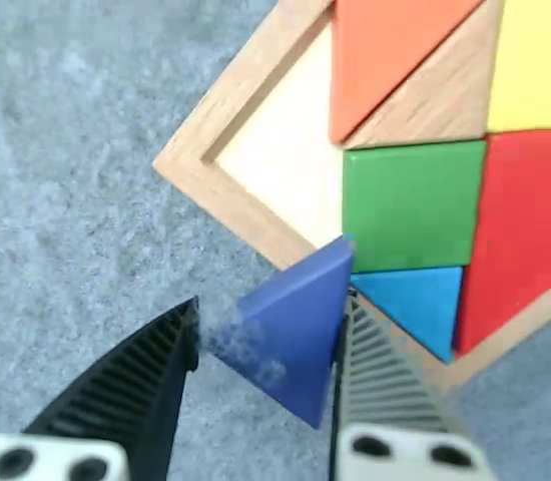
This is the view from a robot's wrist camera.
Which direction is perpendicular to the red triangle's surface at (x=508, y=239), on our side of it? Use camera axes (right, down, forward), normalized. x=0.06, y=0.39, z=-0.92
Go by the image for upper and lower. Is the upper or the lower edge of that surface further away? The lower edge
